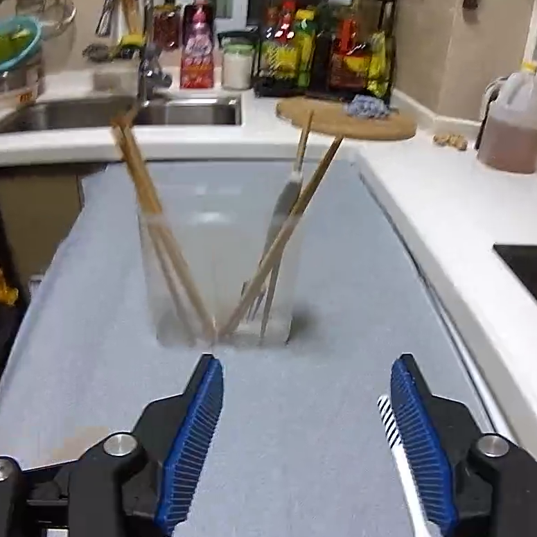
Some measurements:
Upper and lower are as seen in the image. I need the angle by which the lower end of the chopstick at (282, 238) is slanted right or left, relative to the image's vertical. 30 degrees left
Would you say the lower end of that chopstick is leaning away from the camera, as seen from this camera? yes
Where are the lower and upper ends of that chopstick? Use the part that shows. (224, 340) and (341, 136)
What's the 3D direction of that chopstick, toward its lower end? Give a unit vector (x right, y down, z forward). [-0.42, 0.73, 0.53]
